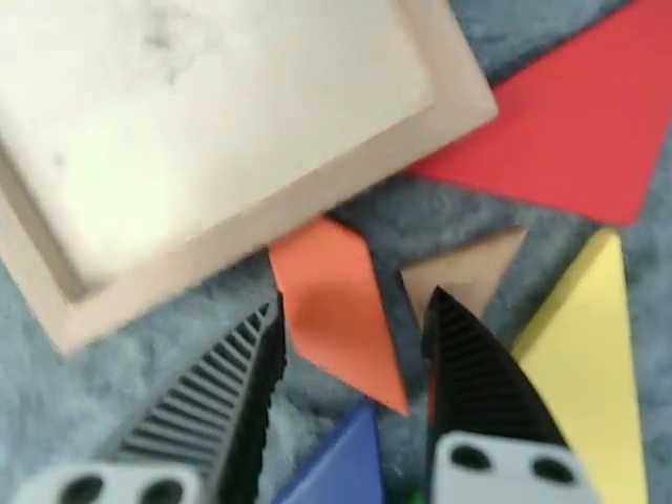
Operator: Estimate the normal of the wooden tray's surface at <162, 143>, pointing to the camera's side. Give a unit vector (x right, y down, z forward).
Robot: x=-0.04, y=0.14, z=-0.99
